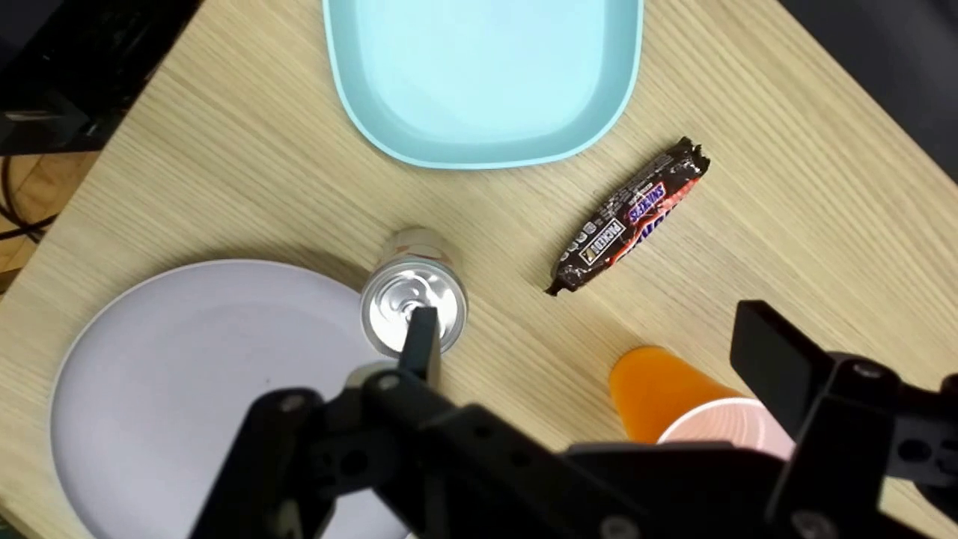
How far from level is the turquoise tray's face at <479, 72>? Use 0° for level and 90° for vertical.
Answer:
1 deg
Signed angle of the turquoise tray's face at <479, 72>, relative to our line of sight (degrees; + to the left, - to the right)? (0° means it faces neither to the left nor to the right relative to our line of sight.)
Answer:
-5
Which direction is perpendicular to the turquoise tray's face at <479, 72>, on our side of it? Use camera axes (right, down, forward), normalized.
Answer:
[0.09, 0.22, -0.97]
